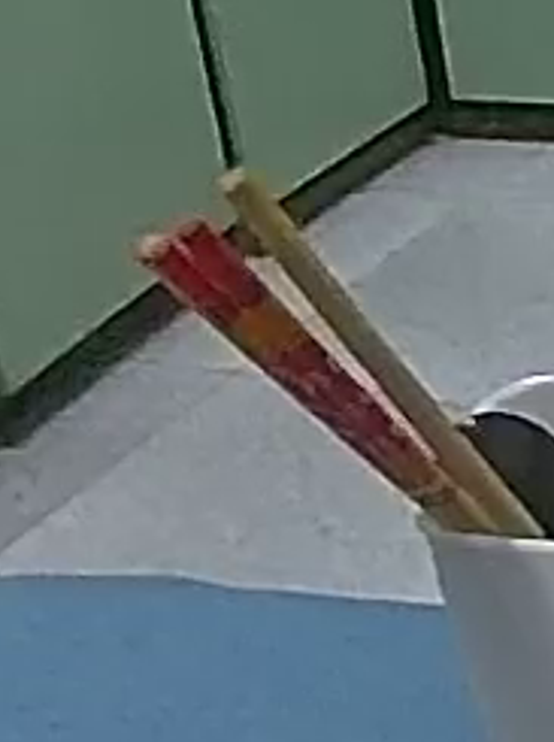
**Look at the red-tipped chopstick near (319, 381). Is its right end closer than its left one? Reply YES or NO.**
NO

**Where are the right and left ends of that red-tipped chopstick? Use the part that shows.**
(485, 538) and (155, 221)

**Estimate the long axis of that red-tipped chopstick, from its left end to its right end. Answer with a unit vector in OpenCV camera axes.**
[0.65, 0.61, 0.46]

